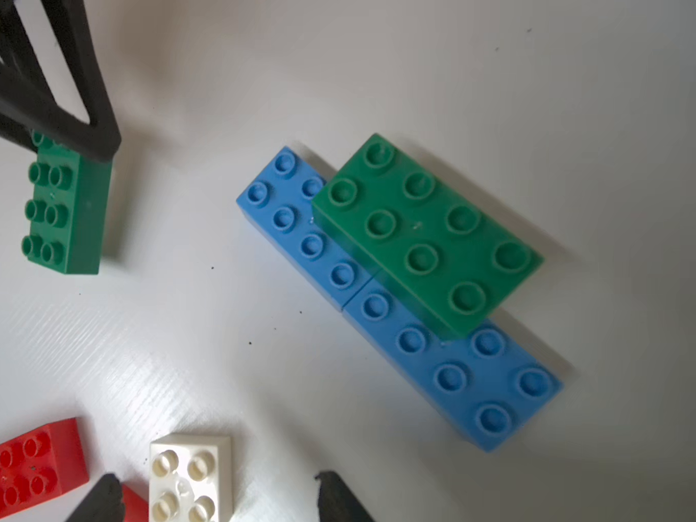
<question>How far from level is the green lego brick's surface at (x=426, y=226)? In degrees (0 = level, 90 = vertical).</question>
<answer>2°</answer>
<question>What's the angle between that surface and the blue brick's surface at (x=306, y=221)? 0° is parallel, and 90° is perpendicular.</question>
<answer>2°</answer>
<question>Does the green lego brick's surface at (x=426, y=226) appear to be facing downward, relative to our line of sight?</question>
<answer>no</answer>
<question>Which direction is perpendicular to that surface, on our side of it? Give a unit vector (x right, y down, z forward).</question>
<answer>x=0.06, y=-0.29, z=-0.96</answer>
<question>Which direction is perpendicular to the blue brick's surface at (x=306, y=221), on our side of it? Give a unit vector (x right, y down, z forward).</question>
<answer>x=0.10, y=-0.27, z=-0.96</answer>
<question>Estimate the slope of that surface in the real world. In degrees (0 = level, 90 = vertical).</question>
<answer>1°</answer>
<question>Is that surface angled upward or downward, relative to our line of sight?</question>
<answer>up</answer>
